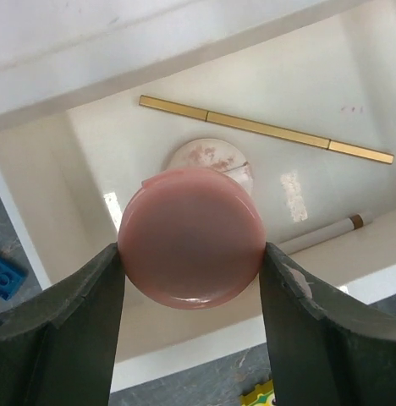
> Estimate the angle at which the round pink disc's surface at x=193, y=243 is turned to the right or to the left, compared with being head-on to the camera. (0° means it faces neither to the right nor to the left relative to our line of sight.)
1° to the right.
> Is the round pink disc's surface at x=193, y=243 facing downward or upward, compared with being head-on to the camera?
Downward.
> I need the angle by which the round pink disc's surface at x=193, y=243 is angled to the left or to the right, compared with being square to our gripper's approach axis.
1° to the right.
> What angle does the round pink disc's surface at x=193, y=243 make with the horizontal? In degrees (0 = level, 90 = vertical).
9°.
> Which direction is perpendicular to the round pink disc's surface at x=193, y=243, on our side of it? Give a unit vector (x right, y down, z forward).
(0.02, 0.27, -0.96)
